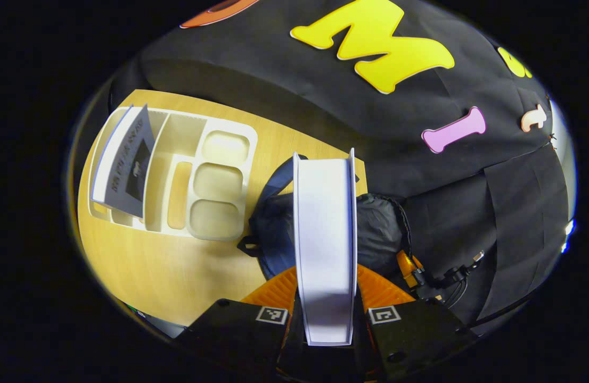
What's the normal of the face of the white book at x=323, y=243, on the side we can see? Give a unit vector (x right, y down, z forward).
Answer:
x=-0.26, y=-0.10, z=-0.96
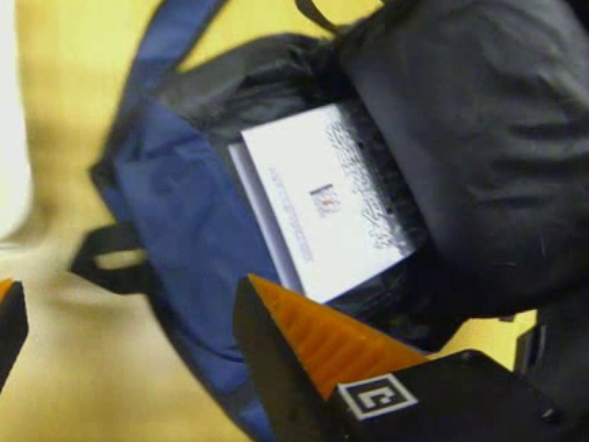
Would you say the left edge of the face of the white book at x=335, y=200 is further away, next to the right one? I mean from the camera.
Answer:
no
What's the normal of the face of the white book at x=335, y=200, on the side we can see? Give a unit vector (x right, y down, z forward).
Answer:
x=0.48, y=-0.06, z=-0.87
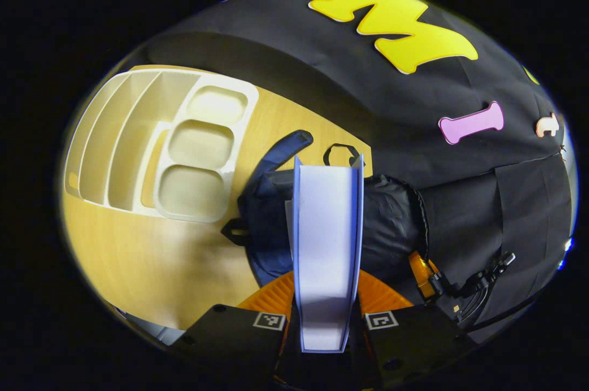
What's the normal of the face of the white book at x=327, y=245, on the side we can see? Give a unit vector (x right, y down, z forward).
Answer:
x=-0.16, y=-0.04, z=-0.99
